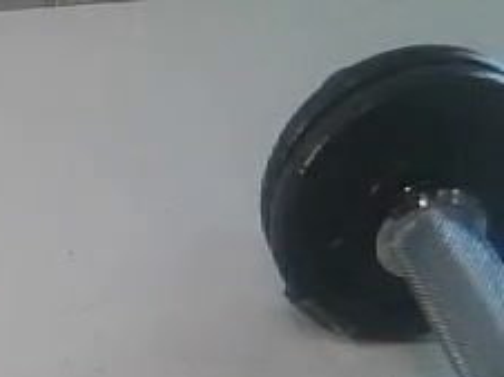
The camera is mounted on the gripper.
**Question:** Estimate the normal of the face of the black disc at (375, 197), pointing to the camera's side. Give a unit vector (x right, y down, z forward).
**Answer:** [0.24, 0.22, -0.95]

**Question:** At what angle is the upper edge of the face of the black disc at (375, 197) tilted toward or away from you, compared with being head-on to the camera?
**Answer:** 14 degrees toward.

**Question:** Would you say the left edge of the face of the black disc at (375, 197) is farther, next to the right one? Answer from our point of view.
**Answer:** No.

